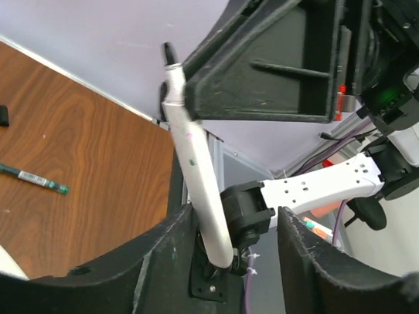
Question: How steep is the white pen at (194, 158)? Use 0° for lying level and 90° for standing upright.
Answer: 37 degrees

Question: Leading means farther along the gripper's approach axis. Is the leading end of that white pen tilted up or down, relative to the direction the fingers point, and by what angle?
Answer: 70 degrees up

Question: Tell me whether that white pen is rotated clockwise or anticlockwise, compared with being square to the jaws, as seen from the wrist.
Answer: anticlockwise

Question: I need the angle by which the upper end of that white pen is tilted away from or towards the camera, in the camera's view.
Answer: 29 degrees towards the camera

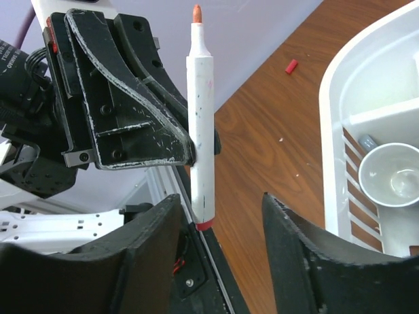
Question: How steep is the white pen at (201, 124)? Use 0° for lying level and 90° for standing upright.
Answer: 38 degrees

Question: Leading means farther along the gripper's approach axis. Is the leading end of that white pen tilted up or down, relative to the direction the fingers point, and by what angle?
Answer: 59 degrees up

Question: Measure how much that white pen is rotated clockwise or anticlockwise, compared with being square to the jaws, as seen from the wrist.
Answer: 1 degree anticlockwise

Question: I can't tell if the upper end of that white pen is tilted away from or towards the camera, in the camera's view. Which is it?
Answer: towards the camera

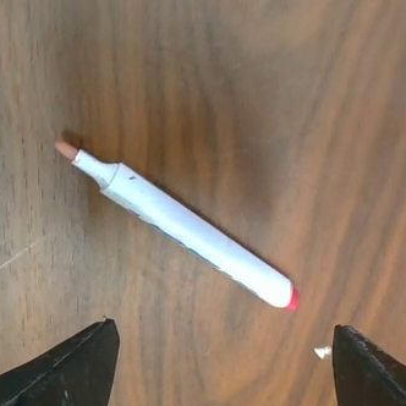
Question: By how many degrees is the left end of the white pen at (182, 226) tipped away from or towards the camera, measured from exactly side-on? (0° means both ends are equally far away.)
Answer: 18 degrees towards the camera

